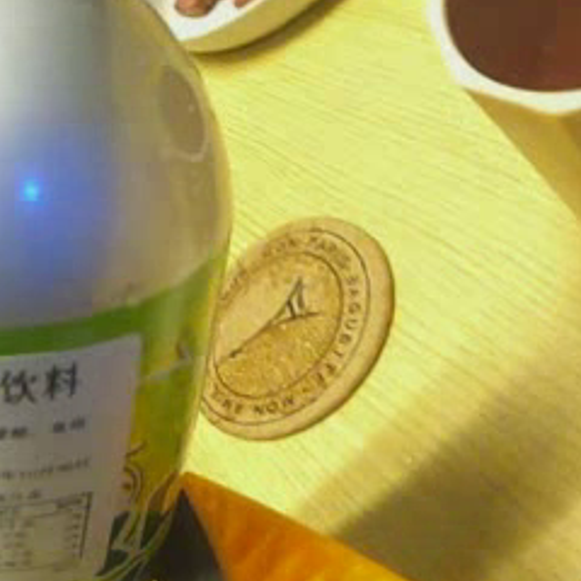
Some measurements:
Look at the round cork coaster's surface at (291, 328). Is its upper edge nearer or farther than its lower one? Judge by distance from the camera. Farther.
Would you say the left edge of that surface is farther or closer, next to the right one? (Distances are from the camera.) Farther.
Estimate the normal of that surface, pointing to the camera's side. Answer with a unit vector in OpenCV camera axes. x=-0.57, y=-0.36, z=-0.74
